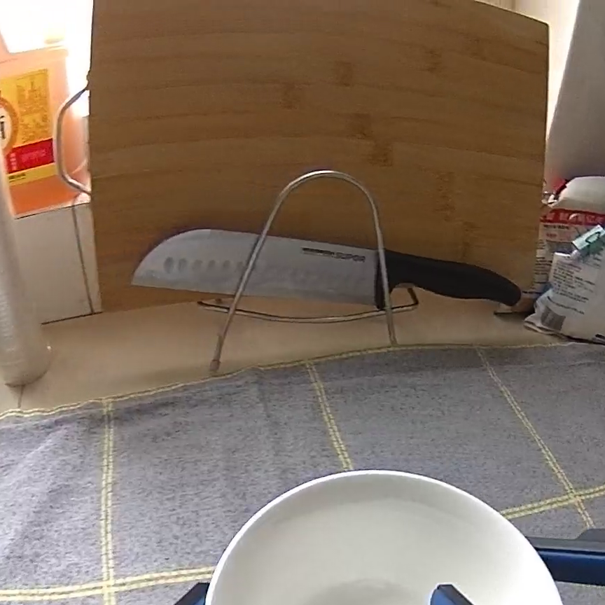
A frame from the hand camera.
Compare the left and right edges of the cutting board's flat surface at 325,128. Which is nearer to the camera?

left

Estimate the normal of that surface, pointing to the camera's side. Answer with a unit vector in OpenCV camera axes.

[0.24, 0.22, -0.94]

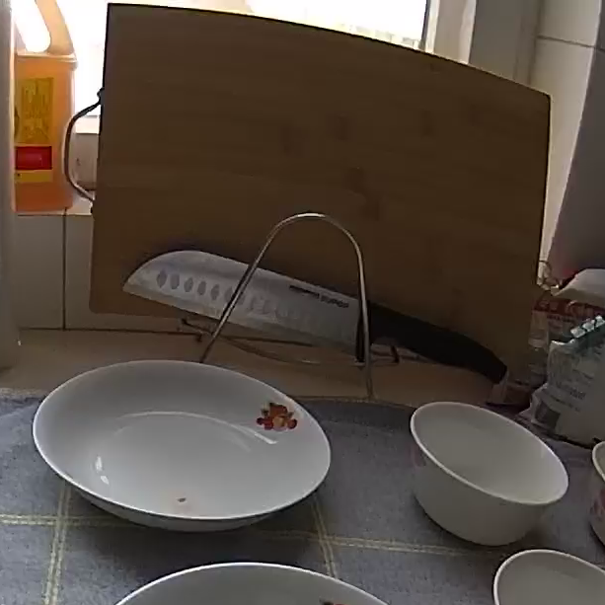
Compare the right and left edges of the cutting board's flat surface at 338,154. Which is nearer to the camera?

left

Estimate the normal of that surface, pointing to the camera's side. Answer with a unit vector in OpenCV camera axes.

[0.23, 0.05, -0.97]

